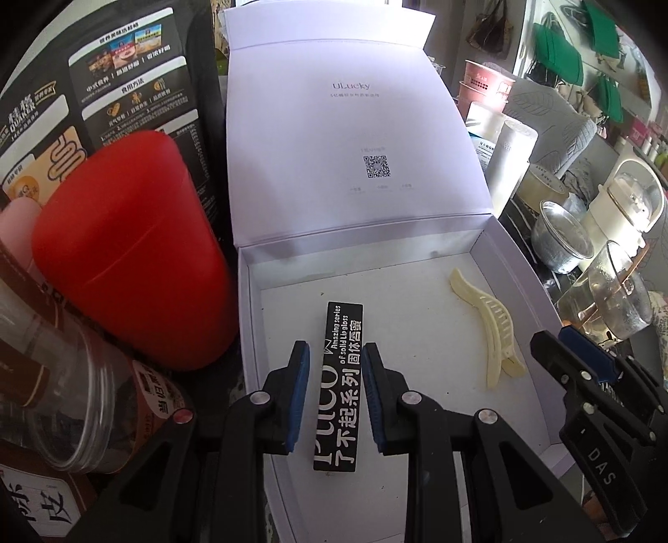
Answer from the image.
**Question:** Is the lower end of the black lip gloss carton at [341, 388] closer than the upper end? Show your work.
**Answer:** Ends: lower [335, 472]; upper [346, 302]
Axis, upper to lower (right, down, forward): [-0.07, 0.82, -0.57]
Result: yes

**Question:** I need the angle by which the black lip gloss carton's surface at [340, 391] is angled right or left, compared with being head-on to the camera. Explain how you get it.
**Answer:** Normal (right, down, forward): [0.03, -0.57, -0.82]
Result: right by 3°

